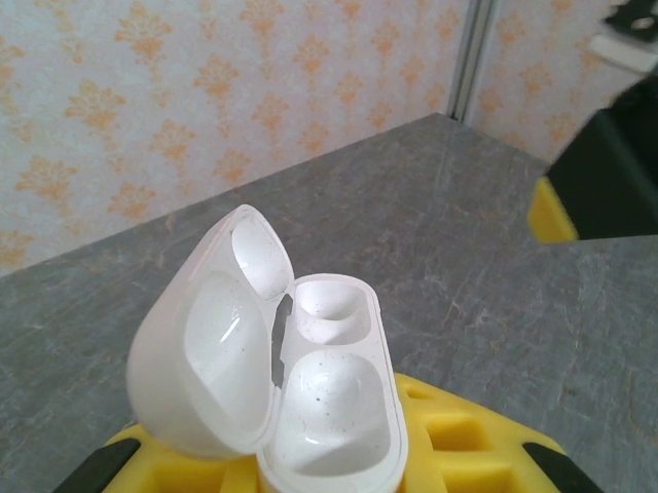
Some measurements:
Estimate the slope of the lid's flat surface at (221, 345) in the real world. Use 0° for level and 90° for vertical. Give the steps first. Normal (right, down, forward): (0.87, -0.43, -0.24)
Up: (0.01, -0.74, -0.67)
Result: 61 degrees.
